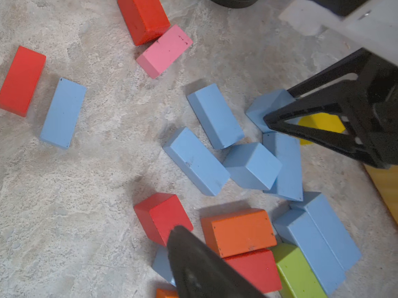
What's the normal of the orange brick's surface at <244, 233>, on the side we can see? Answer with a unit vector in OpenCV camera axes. [0.59, -0.11, -0.80]
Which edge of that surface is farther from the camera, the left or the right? right
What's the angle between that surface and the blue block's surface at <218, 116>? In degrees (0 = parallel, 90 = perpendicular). 1°
